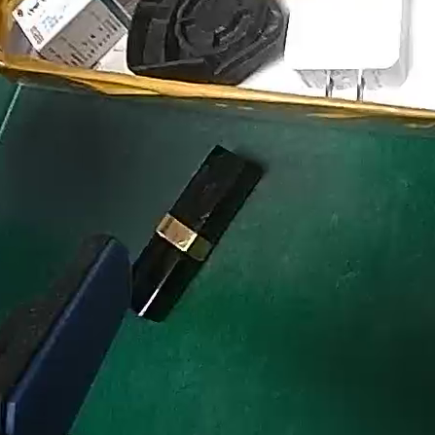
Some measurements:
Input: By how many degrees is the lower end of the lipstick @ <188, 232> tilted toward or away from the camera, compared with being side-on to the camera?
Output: Away by 3 degrees
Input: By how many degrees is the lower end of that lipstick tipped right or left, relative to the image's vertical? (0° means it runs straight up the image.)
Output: Left by 33 degrees
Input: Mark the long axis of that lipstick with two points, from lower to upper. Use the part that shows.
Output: <136, 314> and <241, 151>
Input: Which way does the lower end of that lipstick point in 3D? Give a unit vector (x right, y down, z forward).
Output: [-0.54, 0.84, 0.00]
